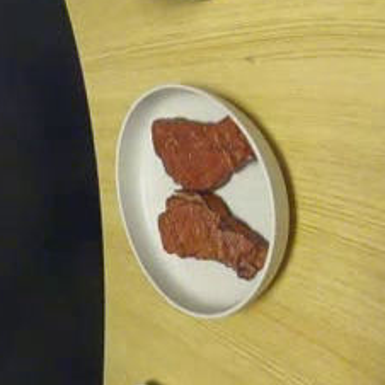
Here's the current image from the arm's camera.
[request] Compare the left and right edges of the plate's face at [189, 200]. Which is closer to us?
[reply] right
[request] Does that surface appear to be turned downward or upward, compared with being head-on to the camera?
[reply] down
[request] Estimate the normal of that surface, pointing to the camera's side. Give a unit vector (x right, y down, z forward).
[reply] [-0.78, 0.13, -0.61]
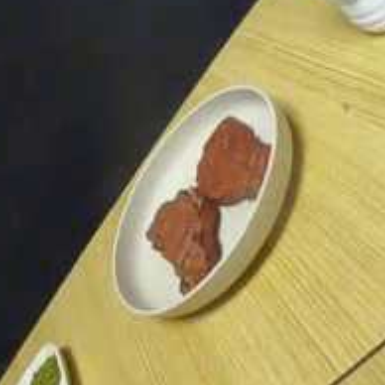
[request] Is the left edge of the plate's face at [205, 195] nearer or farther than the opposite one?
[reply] farther
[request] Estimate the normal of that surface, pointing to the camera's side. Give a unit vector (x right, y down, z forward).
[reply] [-0.78, -0.38, -0.50]
